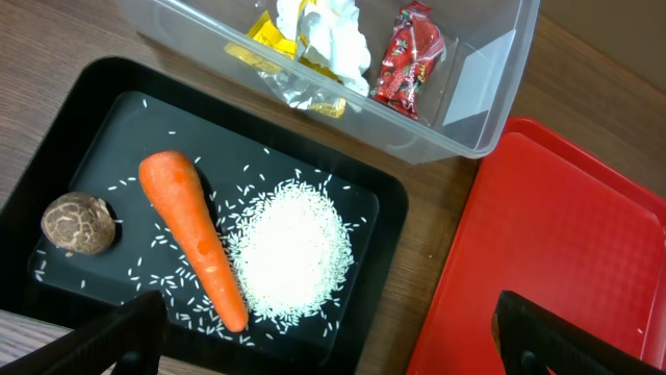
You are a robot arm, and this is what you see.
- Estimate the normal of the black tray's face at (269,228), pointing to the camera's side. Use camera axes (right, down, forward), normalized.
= [0.25, -0.11, -0.96]
